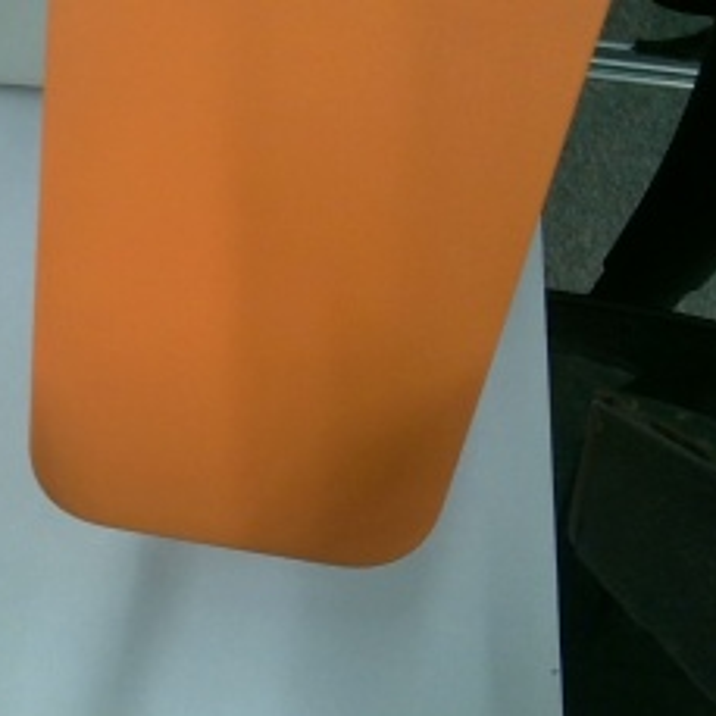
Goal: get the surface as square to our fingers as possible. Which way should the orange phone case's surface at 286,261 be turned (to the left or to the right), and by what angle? Turn it 5° to the right.
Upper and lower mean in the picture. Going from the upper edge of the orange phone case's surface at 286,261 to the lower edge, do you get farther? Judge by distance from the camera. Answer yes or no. Yes.
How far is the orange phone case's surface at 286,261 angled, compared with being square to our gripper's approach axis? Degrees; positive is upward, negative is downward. -4
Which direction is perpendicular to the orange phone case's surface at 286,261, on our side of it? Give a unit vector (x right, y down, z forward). [0.16, 0.34, -0.93]
